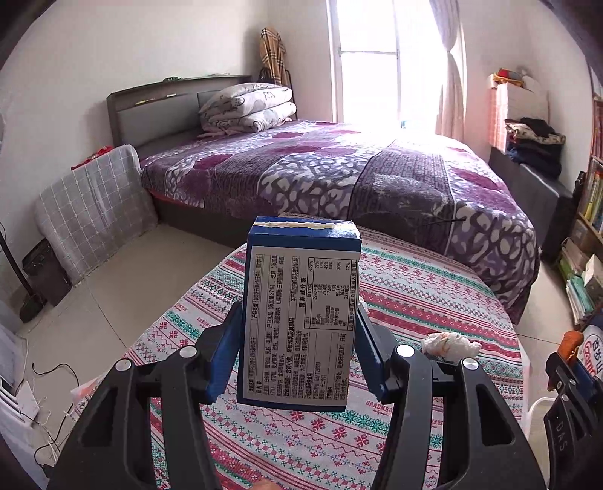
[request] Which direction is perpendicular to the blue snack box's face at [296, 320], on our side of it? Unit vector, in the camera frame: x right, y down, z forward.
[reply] x=-0.02, y=-0.23, z=-0.97
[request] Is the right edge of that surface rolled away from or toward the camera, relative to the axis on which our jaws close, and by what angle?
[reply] Toward the camera by 3 degrees.
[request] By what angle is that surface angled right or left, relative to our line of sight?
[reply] Left by 2 degrees.
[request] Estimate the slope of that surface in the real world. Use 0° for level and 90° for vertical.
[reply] 39 degrees.
